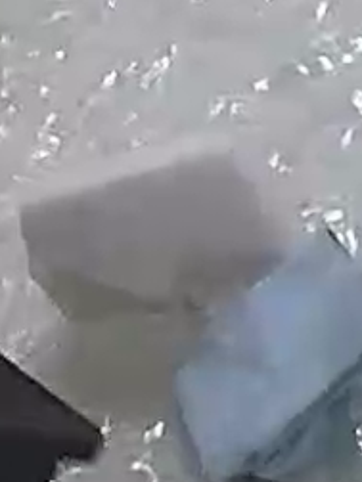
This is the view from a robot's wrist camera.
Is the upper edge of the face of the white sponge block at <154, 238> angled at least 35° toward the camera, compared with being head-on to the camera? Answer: yes
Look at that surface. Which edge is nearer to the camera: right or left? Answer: the right edge
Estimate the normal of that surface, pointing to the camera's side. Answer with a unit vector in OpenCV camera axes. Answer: x=-0.27, y=0.70, z=-0.66
